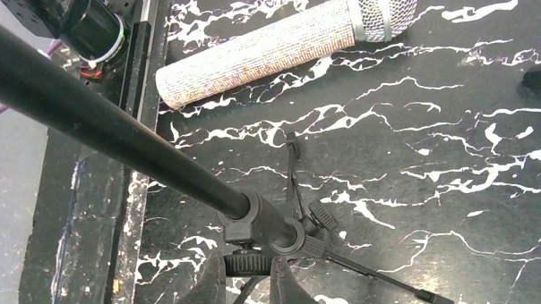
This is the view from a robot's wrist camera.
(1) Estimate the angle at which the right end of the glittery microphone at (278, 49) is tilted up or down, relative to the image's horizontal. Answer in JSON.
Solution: {"direction": "up", "degrees": 19}
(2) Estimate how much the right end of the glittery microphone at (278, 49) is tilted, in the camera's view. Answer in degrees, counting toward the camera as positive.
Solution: 11
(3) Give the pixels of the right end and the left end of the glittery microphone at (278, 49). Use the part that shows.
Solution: (416, 3) and (158, 90)
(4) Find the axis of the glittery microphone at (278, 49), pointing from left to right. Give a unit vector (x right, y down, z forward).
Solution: (0.94, -0.22, -0.25)
